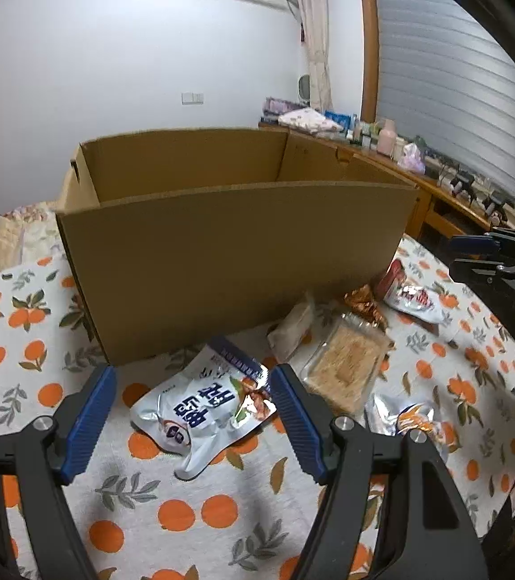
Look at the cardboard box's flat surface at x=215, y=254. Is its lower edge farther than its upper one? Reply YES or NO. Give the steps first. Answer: Normal (right, down, forward): x=0.48, y=0.65, z=-0.59
Result: YES
